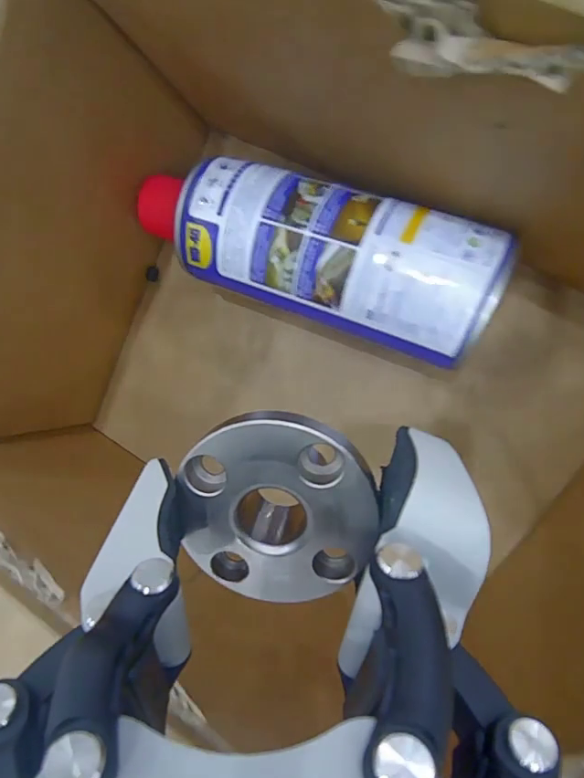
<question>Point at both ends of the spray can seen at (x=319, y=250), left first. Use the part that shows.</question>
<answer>(x=138, y=193) and (x=494, y=311)</answer>
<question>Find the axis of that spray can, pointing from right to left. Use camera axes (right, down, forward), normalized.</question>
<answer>x=-0.89, y=-0.38, z=0.26</answer>
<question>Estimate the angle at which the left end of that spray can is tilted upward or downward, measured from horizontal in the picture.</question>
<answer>Upward by 18°.</answer>
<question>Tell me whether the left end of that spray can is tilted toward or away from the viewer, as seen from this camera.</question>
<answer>Away from the viewer.</answer>
